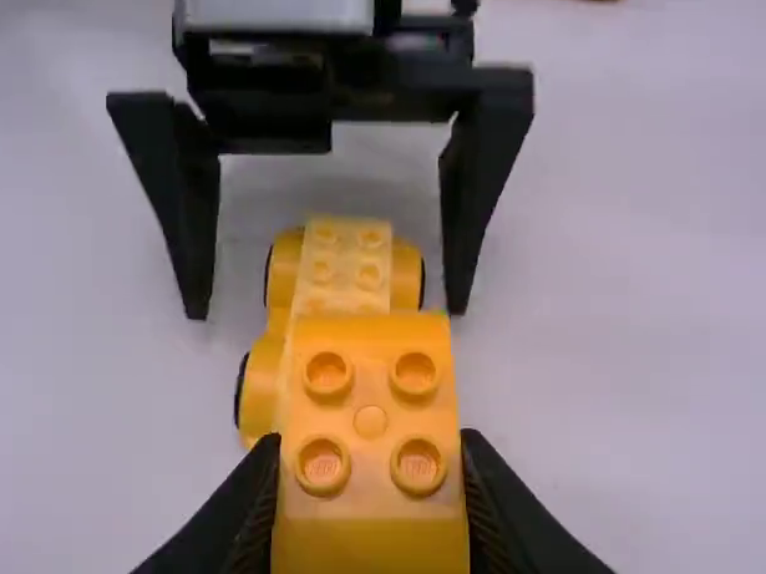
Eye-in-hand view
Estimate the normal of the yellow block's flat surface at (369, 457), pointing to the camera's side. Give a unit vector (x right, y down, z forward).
[0.02, -0.51, -0.86]
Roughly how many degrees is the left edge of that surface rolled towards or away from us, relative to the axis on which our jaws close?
1° towards.
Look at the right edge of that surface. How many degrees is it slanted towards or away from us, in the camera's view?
0°.
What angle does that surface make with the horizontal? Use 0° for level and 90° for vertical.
7°.
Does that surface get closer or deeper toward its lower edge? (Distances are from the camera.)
Closer.
